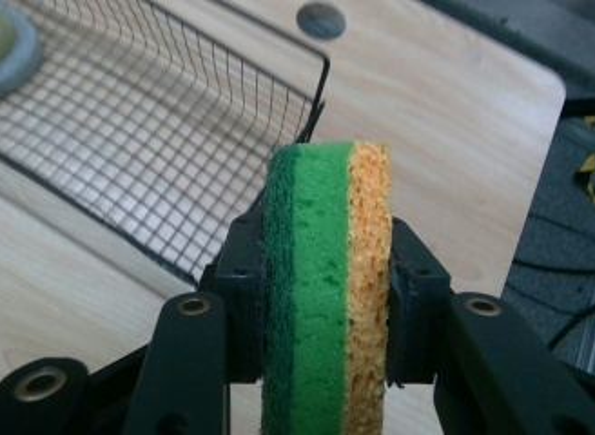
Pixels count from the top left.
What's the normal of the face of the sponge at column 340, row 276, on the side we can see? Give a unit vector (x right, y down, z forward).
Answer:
(0.10, -0.10, -0.99)
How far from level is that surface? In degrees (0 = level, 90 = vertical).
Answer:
14°
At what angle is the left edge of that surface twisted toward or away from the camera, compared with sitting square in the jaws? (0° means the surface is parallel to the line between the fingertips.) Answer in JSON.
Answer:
{"direction": "toward", "degrees": 3}
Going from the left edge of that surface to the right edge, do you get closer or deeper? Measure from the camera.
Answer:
Deeper
